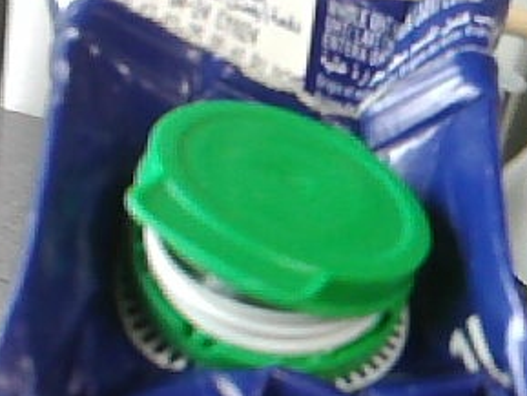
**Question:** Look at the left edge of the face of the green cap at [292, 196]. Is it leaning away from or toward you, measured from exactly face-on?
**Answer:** Toward.

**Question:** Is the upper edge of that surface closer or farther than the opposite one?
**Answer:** Farther.

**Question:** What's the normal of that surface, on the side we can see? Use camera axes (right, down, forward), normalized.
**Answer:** (0.31, -0.76, -0.57)

